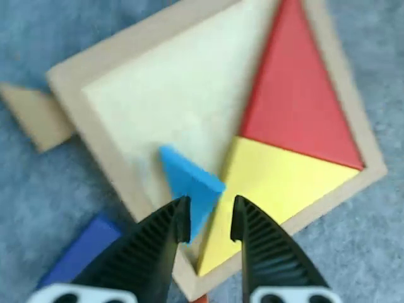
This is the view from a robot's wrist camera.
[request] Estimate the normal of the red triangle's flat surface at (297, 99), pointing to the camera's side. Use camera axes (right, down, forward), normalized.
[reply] [0.17, 0.11, -0.98]
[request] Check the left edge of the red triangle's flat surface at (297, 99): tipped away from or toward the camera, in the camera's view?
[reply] toward the camera
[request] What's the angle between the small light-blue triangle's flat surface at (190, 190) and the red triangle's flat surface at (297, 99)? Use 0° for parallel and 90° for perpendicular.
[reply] 38 degrees
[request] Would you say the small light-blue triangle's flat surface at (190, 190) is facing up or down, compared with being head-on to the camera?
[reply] down
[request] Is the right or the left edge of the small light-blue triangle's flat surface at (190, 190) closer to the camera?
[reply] the right edge
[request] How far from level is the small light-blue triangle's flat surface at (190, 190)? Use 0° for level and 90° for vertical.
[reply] 33 degrees
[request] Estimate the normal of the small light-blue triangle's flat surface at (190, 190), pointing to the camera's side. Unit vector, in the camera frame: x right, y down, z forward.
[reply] [-0.41, 0.38, -0.83]
